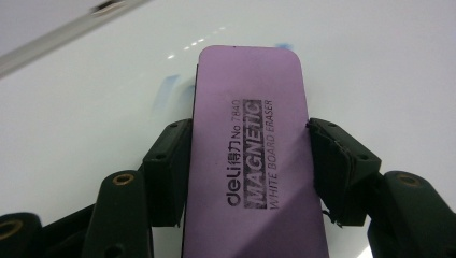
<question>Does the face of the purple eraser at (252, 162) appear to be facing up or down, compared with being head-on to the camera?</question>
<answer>Up.</answer>
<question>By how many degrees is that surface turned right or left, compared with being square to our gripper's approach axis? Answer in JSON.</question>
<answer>{"direction": "right", "degrees": 3}</answer>
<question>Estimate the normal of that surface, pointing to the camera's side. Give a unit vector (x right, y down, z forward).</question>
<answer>x=0.03, y=-0.41, z=-0.91</answer>
